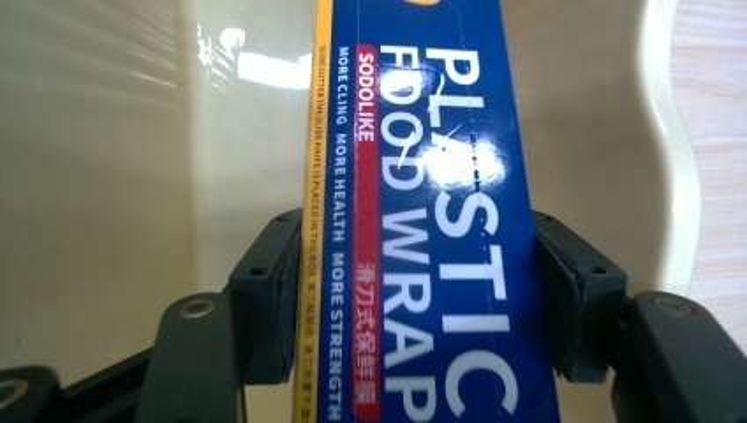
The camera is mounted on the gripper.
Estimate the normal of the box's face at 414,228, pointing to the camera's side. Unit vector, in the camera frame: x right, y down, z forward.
[0.06, -0.29, -0.96]
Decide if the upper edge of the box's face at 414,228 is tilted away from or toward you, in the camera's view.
Away
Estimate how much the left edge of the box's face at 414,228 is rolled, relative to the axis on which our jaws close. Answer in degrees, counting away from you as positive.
-3
